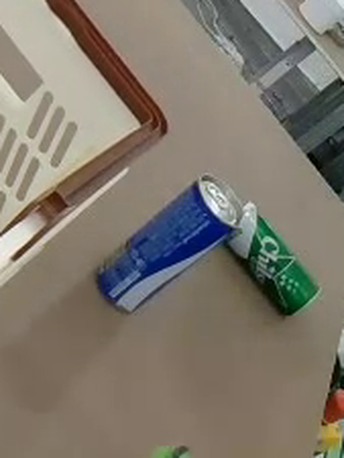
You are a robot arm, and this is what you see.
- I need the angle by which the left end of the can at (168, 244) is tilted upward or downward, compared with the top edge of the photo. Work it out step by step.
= Ends: left (105, 297); right (232, 192)
Result: 40° down
